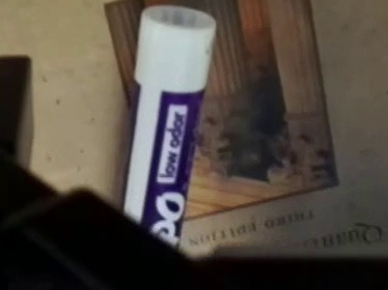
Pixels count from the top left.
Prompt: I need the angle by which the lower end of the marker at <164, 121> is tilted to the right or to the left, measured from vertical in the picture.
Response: to the left by 7 deg

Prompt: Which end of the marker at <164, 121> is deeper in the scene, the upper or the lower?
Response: the lower end

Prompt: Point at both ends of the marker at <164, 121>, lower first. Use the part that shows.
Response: <150, 241> and <177, 6>

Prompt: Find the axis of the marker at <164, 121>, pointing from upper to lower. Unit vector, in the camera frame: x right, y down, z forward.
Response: x=-0.12, y=0.88, z=0.46

